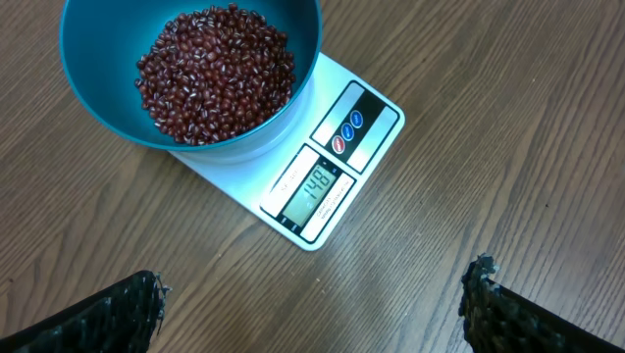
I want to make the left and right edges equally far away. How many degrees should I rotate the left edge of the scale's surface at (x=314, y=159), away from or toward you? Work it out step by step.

Normal (right, down, forward): [0.10, -0.12, -0.99]
Result: turn it away from me by 6 degrees

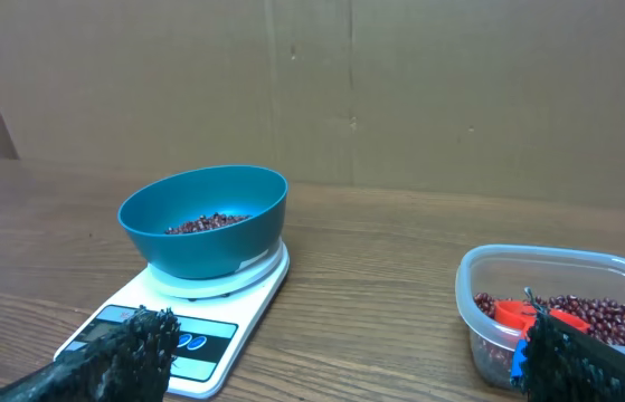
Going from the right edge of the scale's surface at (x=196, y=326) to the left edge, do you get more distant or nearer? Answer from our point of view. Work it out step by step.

Normal (right, down, forward): [-0.09, -0.85, -0.51]
Result: more distant

